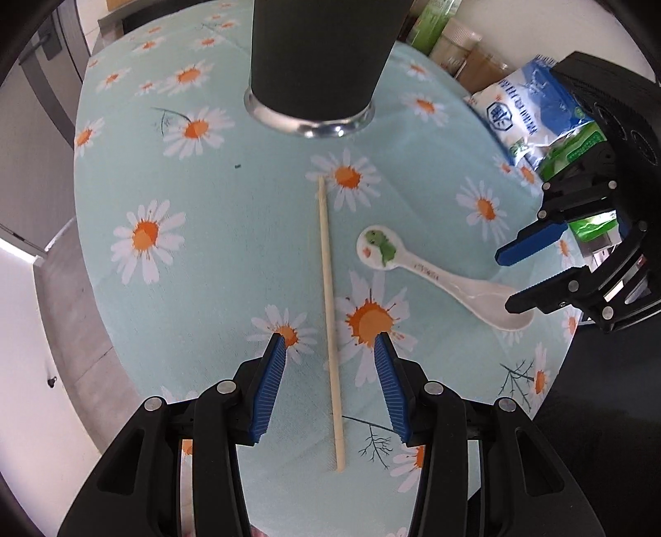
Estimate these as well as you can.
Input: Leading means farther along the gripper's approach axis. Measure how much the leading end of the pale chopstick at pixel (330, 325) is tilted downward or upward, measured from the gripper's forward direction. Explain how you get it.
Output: Ends: upper (321, 176); lower (341, 471)
Axis, lower to upper (right, down, forward): x=-0.07, y=-0.96, z=0.26
Fingers: x=0.00, y=-0.23, z=0.97
Result: 61 degrees up.
